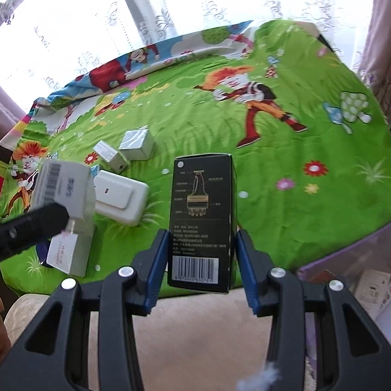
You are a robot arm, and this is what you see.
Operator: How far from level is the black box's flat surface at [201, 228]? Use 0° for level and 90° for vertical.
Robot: 12 degrees.
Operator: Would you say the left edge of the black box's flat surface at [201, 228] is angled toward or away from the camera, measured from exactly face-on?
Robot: Away.
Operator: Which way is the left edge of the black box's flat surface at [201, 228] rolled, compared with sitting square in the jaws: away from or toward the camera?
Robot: Away.
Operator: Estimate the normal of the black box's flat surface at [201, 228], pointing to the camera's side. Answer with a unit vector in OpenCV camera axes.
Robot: [-0.28, -0.26, -0.93]
